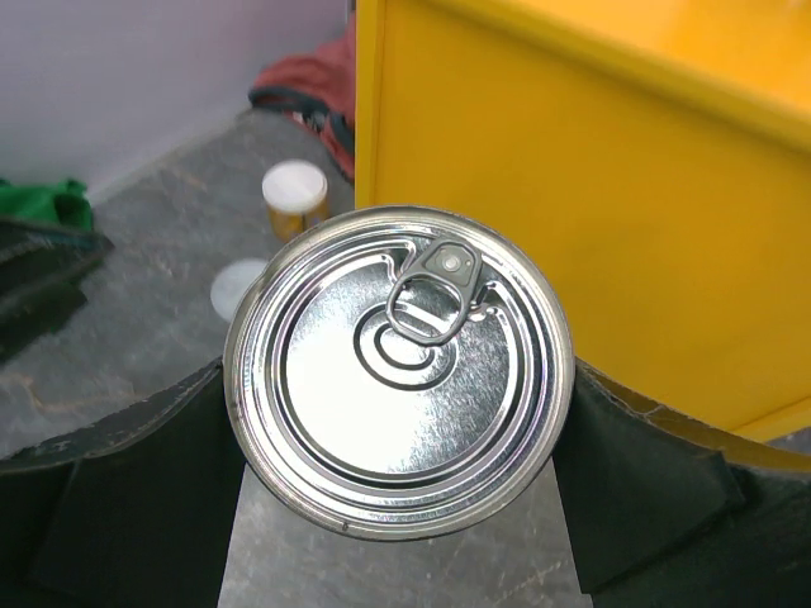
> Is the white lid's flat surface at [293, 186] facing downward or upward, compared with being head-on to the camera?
Upward.
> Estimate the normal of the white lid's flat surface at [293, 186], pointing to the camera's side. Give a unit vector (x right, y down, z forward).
(0.03, -0.48, -0.88)
